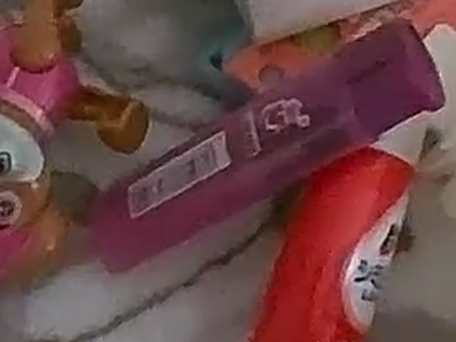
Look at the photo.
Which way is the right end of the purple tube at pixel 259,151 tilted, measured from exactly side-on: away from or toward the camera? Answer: toward
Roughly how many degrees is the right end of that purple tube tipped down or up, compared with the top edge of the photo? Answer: up by 31°
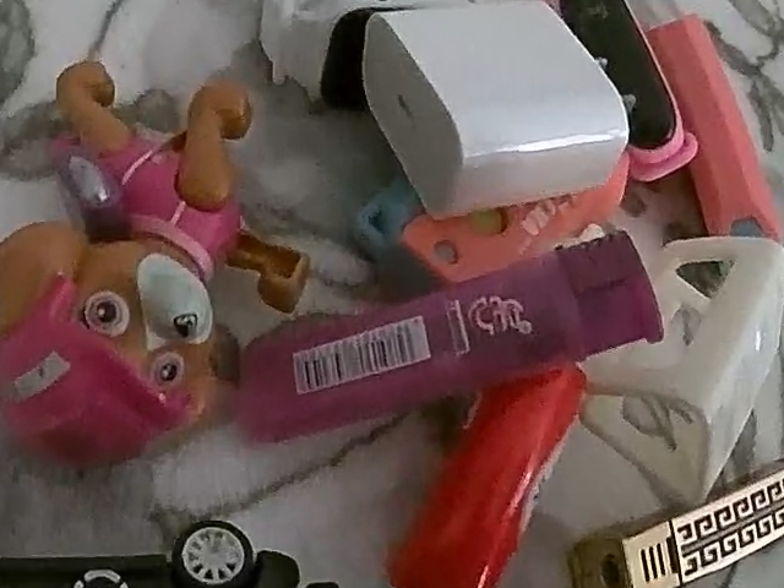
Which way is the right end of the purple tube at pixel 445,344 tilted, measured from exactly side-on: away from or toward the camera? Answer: toward
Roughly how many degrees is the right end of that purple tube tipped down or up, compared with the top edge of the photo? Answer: up by 16°
